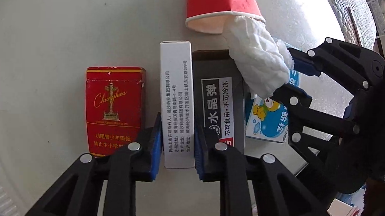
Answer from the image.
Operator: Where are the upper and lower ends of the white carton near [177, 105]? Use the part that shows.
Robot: [175, 41] and [179, 168]
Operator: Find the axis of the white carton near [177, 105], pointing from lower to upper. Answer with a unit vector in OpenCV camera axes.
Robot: [-0.03, -0.99, -0.11]
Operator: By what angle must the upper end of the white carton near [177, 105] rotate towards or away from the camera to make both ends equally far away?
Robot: Turn it 6 degrees away from the camera
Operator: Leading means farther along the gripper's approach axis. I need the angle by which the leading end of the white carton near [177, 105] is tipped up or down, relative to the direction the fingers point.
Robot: 70 degrees up
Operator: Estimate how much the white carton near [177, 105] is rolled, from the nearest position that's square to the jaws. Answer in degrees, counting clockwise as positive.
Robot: -2
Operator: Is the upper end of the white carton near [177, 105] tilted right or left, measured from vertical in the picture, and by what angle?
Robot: 2 degrees left
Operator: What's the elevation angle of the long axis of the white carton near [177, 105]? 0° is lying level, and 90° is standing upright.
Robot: 0 degrees
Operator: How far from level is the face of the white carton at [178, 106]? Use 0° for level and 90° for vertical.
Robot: 3 degrees
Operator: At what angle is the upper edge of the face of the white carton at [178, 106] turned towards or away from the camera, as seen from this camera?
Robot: 6 degrees towards
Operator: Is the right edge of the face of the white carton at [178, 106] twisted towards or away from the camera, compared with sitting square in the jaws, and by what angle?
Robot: 0 degrees
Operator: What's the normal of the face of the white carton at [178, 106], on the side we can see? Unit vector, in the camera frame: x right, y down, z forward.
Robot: [0.11, 0.11, -0.99]
